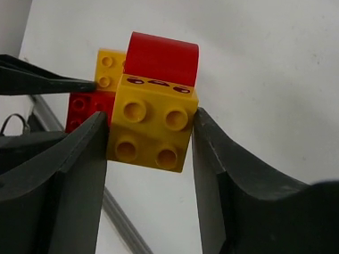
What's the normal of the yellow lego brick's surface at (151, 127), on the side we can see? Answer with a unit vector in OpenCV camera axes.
x=0.00, y=0.29, z=-0.96
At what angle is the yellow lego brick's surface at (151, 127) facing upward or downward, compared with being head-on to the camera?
17 deg down
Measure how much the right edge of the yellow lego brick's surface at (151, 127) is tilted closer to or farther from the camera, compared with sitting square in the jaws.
0 deg
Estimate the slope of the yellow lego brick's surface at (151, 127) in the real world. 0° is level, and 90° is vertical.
47 deg
